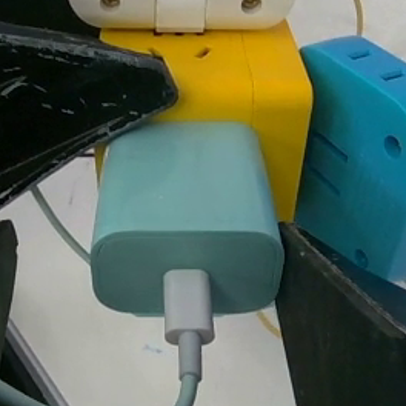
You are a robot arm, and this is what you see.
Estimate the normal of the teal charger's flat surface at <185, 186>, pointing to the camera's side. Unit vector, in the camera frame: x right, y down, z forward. (0.02, -0.73, -0.68)
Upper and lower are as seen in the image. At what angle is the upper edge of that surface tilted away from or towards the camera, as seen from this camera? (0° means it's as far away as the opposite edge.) Away from the camera by 49°
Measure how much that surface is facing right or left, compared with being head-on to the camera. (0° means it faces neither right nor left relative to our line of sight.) 0°
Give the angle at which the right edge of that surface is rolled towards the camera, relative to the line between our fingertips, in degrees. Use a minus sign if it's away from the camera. 2
